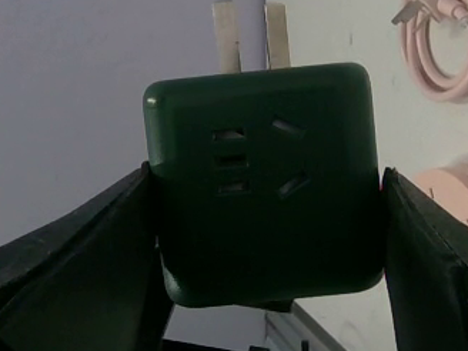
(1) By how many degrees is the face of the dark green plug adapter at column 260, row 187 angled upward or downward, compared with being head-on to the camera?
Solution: 8° down
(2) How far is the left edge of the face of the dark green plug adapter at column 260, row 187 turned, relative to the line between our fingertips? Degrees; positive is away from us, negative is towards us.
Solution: -2
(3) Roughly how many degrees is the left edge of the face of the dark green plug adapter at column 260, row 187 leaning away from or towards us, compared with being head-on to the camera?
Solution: 2° away
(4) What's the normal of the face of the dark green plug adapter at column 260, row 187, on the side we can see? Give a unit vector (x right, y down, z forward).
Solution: (-0.08, 0.12, -0.99)
